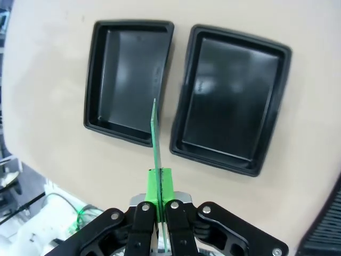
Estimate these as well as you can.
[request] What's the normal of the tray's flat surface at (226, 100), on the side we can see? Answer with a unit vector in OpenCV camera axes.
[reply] [-0.30, 0.22, -0.93]
